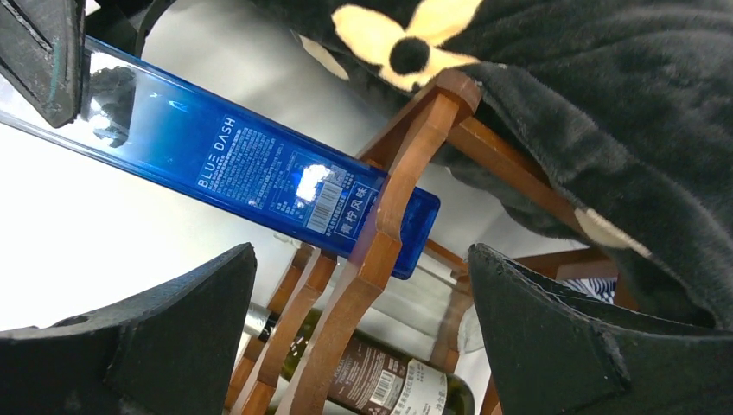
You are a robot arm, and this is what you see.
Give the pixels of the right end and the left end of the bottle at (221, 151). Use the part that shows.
(367, 219) and (11, 53)
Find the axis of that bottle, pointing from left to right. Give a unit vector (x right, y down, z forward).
x=0.88, y=0.42, z=0.23
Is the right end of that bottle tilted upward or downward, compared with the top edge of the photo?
down
